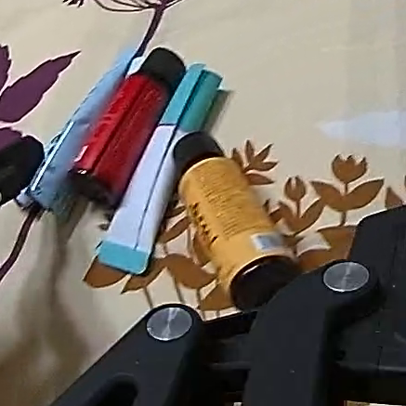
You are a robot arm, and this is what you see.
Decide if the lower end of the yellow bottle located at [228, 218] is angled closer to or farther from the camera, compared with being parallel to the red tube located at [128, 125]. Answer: Closer.
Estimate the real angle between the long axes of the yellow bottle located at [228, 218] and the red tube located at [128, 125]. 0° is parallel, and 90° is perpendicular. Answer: 49 degrees.
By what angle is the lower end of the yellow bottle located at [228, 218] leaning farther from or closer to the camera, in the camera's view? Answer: 45 degrees closer.
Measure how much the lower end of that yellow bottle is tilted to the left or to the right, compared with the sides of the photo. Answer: 28 degrees right.
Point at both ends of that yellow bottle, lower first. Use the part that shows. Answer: [274, 298] and [186, 134]
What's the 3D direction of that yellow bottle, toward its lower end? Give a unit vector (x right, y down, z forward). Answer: [0.30, 0.62, -0.72]
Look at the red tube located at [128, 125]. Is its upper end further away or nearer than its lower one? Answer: Further away.
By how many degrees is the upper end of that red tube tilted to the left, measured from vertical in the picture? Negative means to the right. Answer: -29
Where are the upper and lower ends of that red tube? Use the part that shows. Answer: [170, 51] and [88, 200]
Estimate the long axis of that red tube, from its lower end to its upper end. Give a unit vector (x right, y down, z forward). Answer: [0.39, -0.86, 0.33]
